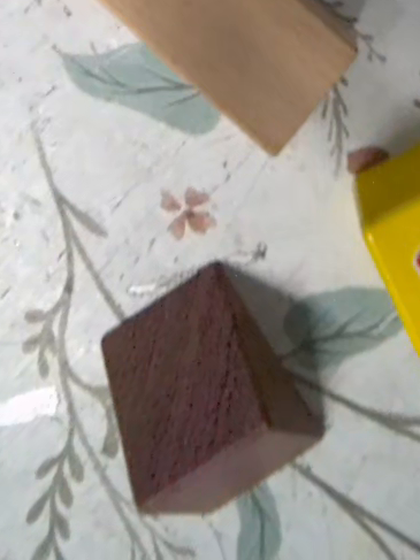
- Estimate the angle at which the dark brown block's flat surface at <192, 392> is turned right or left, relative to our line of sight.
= 28° left
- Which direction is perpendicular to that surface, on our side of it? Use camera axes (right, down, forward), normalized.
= [-0.46, -0.14, -0.88]
